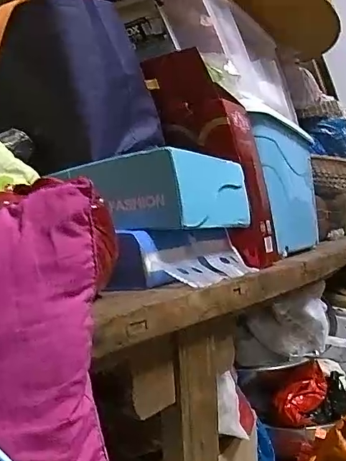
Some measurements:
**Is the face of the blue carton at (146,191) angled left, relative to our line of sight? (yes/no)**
yes

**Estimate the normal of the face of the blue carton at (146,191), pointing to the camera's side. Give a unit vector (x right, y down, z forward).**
(-0.52, 0.04, -0.85)

